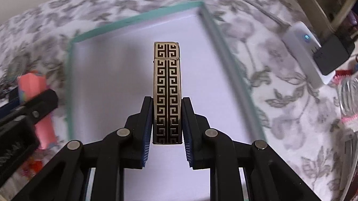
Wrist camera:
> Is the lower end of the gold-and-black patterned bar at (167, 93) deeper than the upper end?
no
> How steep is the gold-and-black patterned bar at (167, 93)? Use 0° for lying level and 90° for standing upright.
2°
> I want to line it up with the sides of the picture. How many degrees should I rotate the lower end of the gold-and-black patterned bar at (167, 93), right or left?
0°
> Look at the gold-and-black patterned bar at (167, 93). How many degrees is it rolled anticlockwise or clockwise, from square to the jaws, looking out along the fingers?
0°
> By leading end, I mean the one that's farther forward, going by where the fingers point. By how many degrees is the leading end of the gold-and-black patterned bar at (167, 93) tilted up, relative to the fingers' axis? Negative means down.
48
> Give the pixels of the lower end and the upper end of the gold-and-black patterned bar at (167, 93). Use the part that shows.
(167, 144) and (167, 41)
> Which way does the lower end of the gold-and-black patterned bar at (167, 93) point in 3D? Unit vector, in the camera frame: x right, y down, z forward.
(0.03, 0.97, -0.22)
